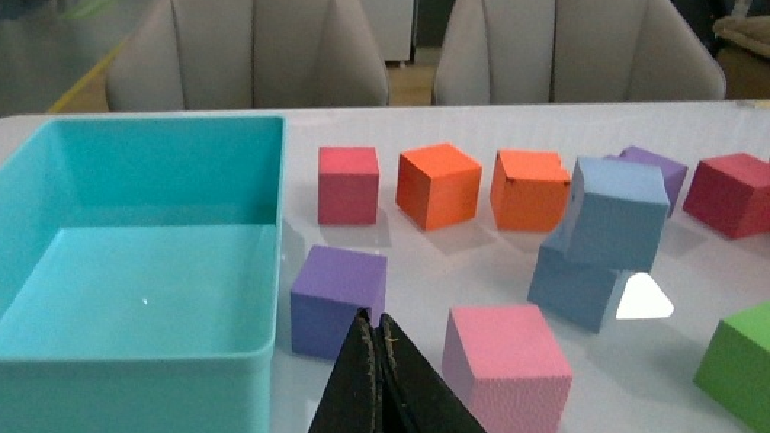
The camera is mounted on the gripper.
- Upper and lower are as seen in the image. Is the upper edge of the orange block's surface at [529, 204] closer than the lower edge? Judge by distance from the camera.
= Yes.
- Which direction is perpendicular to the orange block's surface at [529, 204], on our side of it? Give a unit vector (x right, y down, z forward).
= x=-0.03, y=0.56, z=-0.83
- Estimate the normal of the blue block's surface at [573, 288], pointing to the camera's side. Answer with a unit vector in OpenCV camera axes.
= x=-0.60, y=0.42, z=-0.68
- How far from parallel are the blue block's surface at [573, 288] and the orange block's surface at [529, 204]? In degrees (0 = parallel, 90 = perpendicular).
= 35°.
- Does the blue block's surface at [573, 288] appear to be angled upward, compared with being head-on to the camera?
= No.
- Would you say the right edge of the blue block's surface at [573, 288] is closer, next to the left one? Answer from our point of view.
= Yes.
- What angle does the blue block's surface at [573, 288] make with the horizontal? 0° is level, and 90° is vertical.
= 89°.
